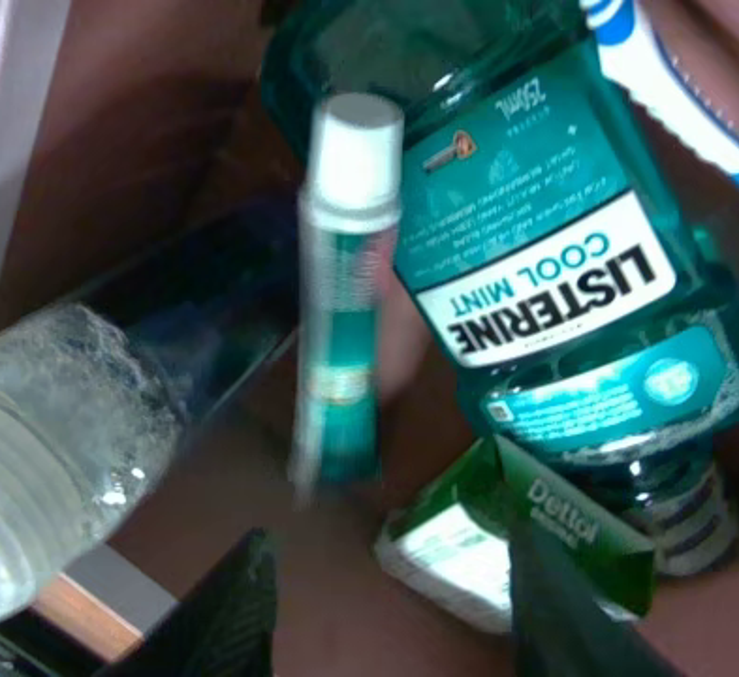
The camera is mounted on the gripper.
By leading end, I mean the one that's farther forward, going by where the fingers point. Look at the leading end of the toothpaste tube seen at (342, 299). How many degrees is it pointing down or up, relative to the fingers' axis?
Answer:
70 degrees down
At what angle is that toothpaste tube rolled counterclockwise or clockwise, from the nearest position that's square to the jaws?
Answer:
5 degrees clockwise
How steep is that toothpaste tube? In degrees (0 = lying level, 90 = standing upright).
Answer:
14 degrees
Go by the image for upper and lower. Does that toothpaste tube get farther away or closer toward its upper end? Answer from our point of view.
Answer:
closer
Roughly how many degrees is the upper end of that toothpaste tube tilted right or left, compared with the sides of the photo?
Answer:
3 degrees right
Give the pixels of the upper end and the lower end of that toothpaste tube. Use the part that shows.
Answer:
(354, 93) and (332, 499)
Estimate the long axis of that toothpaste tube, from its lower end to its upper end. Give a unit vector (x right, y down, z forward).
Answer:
[0.07, -0.71, -0.70]
